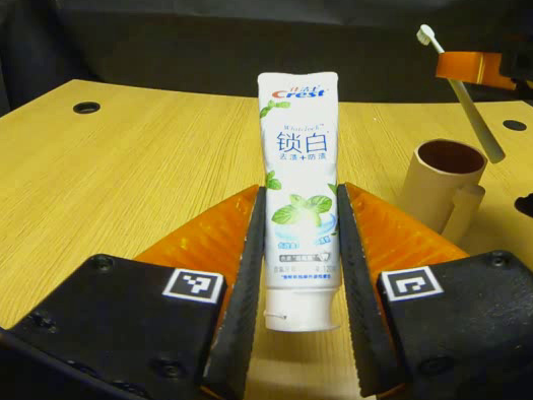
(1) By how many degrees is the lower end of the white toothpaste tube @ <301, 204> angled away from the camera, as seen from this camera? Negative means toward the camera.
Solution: 2
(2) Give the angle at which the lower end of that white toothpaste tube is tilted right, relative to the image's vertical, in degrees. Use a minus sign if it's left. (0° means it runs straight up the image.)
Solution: 0
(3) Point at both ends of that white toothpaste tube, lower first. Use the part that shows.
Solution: <301, 332> and <301, 72>
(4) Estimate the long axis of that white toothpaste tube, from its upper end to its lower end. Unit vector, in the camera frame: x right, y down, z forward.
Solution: (-0.03, 1.00, 0.01)
